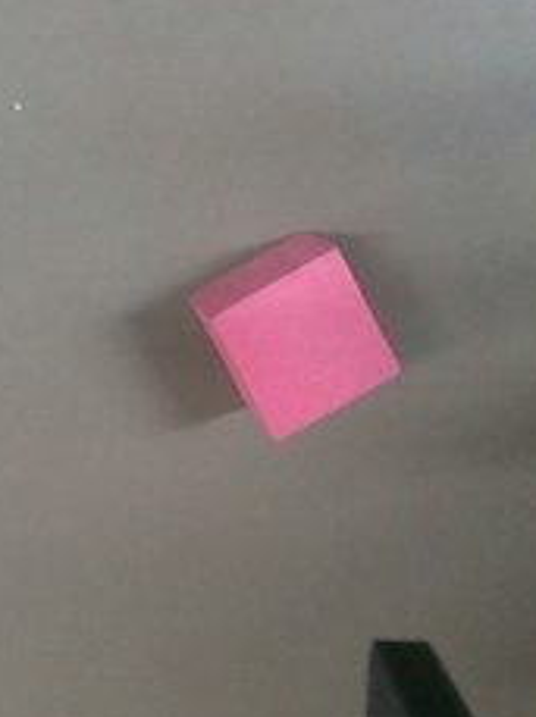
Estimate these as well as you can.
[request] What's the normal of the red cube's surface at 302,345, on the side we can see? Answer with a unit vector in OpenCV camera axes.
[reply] (0.18, 0.20, -0.96)
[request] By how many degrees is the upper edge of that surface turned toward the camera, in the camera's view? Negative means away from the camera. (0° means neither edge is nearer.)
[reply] 11
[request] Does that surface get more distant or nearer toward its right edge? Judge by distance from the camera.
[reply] More distant.
